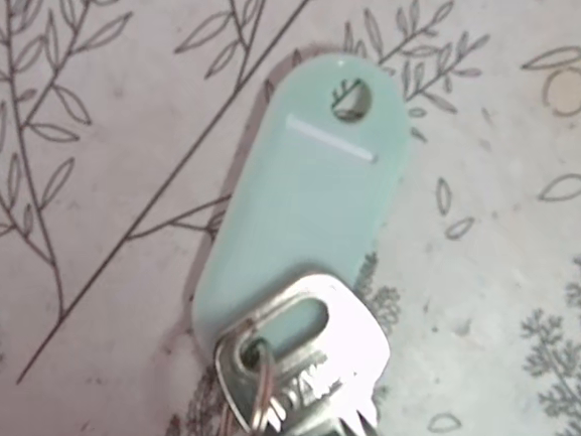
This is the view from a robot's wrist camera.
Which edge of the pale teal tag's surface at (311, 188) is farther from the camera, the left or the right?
The right edge.
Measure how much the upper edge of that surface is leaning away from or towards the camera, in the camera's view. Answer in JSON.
{"direction": "towards", "degrees": 7}
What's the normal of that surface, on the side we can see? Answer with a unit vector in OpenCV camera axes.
(0.18, 0.15, -0.97)
